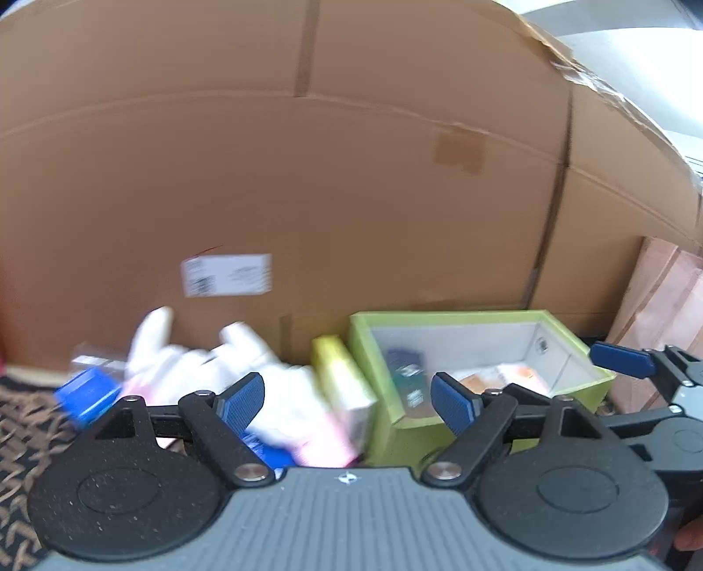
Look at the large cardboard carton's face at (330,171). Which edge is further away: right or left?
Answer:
Right
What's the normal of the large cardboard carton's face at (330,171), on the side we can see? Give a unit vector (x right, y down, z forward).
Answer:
x=0.25, y=0.40, z=-0.88
